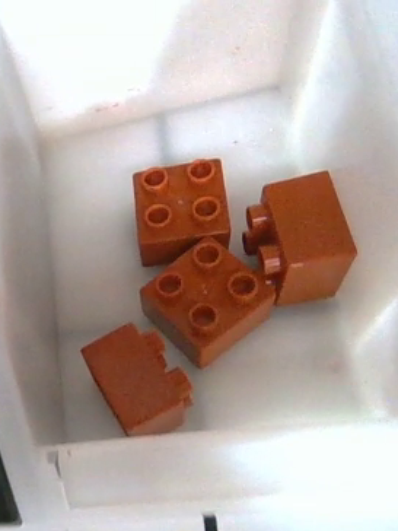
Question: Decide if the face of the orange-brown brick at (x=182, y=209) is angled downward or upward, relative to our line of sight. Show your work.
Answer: Normal (right, down, forward): [0.04, -0.44, -0.90]
Result: upward

